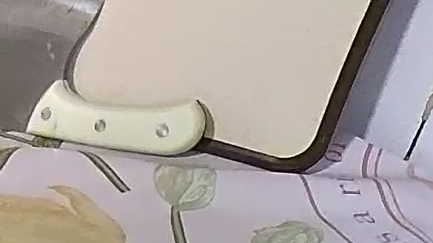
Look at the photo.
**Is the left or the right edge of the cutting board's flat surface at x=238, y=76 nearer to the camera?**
right

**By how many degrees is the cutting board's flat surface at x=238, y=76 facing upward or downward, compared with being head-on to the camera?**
10° down

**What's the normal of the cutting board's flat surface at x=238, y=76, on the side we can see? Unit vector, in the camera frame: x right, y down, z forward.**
[-0.37, 0.24, -0.90]

